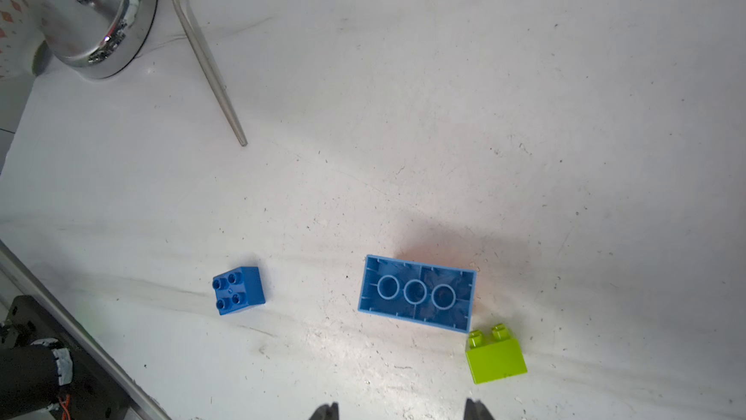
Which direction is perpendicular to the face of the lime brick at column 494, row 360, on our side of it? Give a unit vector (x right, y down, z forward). [-0.30, -0.22, -0.93]
